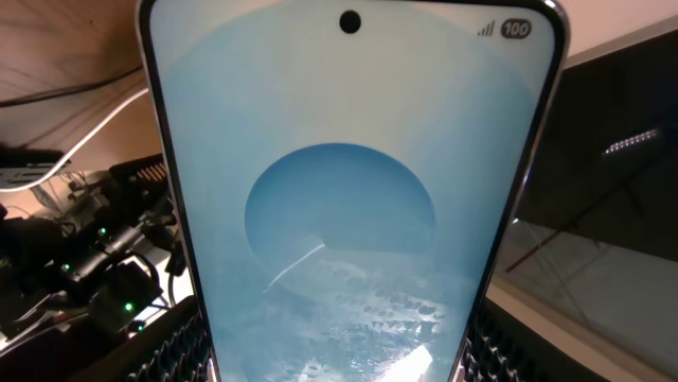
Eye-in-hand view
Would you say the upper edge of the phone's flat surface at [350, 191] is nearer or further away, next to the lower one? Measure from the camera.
Nearer

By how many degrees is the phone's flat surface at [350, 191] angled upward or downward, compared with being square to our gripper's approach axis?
Down by 2 deg

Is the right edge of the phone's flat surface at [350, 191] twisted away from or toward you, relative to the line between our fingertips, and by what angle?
Toward by 3 deg

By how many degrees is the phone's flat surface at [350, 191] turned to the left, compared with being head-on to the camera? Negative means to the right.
3

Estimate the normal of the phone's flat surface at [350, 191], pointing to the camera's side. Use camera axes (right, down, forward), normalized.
[-0.07, 0.47, -0.88]

